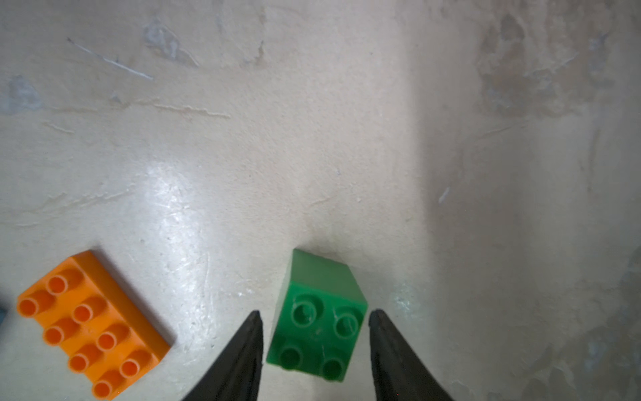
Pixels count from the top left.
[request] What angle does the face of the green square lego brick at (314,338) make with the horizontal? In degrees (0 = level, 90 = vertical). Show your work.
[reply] Normal (right, down, forward): [0.12, 0.00, -0.99]
Up: [0.09, 0.10, -0.99]
Result: 6°.
